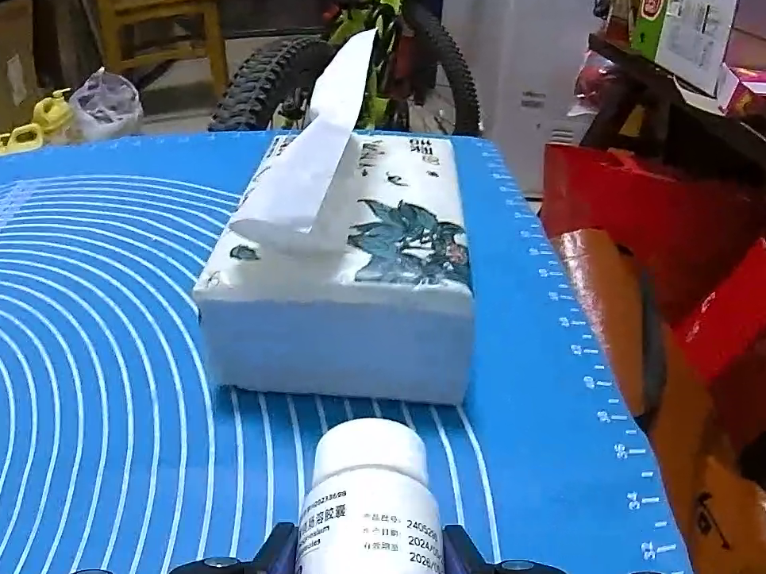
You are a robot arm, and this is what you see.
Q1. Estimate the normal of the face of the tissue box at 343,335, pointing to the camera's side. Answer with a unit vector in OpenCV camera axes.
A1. x=-0.06, y=0.52, z=-0.85

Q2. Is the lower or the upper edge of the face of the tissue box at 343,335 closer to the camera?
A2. the upper edge

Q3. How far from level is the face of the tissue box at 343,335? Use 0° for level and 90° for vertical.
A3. 87 degrees

